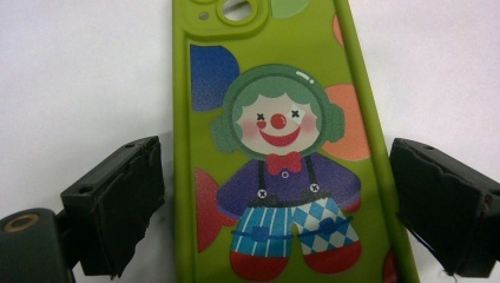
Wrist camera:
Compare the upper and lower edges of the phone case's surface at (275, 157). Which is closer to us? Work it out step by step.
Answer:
Normal (right, down, forward): x=-0.01, y=-0.27, z=-0.96
Result: Lower
